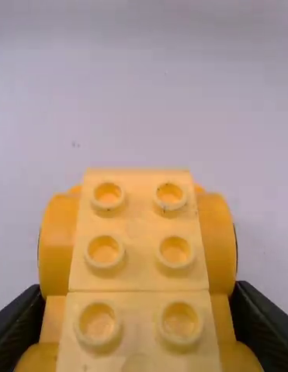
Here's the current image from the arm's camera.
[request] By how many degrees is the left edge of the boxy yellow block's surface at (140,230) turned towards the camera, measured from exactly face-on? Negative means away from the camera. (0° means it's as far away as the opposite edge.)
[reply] 1
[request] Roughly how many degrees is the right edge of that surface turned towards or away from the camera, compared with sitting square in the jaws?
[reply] 2 degrees away from the camera
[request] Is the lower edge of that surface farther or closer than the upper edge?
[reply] Closer
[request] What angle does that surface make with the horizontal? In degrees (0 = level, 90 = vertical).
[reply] 7 degrees
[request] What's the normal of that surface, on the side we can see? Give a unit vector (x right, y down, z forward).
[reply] [0.03, -0.53, -0.85]
